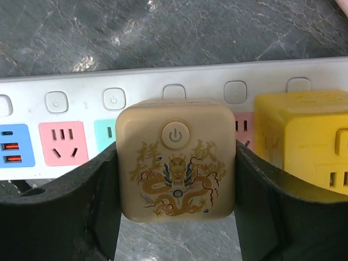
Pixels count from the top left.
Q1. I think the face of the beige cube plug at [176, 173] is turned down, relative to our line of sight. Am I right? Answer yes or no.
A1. yes

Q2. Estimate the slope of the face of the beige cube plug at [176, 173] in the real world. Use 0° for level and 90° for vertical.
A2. 2°

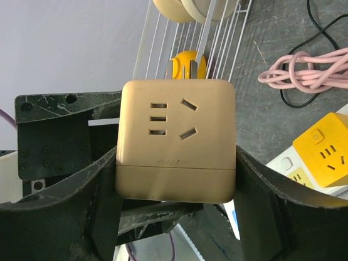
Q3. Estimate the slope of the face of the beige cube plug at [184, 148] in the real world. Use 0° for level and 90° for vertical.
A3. 54°

